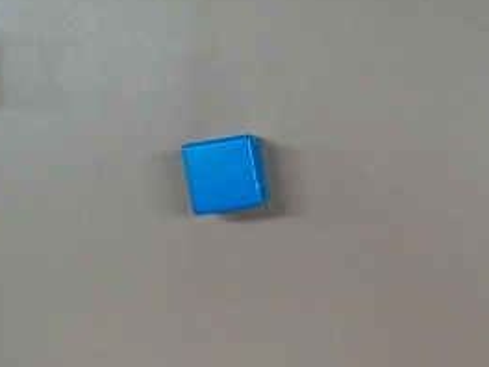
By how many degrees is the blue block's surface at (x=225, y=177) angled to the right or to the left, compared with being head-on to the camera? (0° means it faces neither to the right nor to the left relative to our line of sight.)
14 degrees left
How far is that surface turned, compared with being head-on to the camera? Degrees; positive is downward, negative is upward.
1
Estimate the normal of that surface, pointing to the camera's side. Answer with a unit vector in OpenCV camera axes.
x=-0.21, y=0.03, z=-0.98
